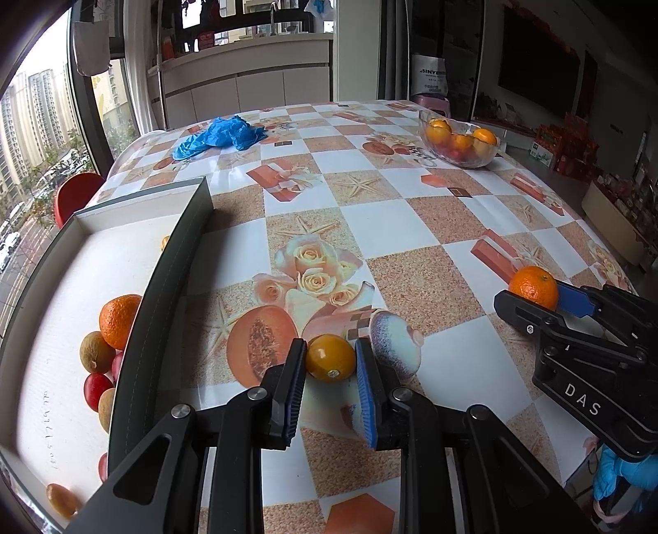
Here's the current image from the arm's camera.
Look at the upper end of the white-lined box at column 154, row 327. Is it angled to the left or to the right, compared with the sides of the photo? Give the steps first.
Ends: upper column 212, row 182; lower column 138, row 480
Result: right
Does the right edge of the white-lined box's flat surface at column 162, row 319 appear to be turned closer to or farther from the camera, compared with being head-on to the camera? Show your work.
Normal (right, down, forward): [0.99, -0.01, 0.11]
Result: farther
